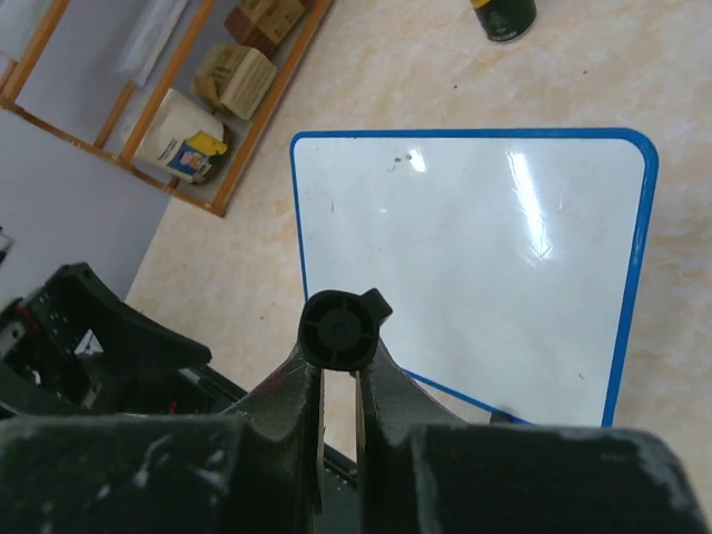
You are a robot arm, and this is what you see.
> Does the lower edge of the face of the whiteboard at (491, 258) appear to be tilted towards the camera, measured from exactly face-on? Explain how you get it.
Normal (right, down, forward): [-0.68, 0.28, -0.68]
Result: No
